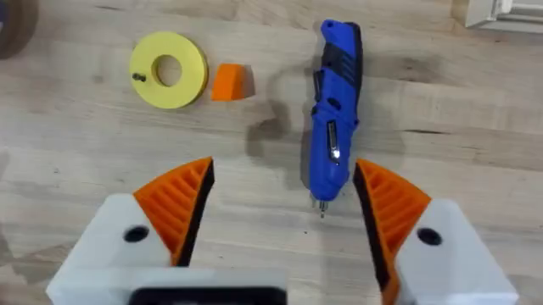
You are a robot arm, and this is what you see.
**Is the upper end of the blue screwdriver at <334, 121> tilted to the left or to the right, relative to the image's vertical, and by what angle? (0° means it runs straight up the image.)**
6° to the right.

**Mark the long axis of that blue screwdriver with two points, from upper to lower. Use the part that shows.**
<345, 20> and <324, 217>

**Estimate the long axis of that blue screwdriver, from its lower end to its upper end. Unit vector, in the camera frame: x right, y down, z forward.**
(0.08, -0.98, -0.15)

